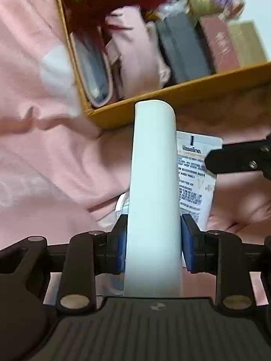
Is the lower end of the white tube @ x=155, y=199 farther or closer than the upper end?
closer

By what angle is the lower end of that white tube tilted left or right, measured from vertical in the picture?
left by 1°

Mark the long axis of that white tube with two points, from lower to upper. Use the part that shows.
x=153, y=297 and x=156, y=100

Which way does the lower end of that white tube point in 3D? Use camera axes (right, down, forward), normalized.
(-0.05, 0.88, -0.47)

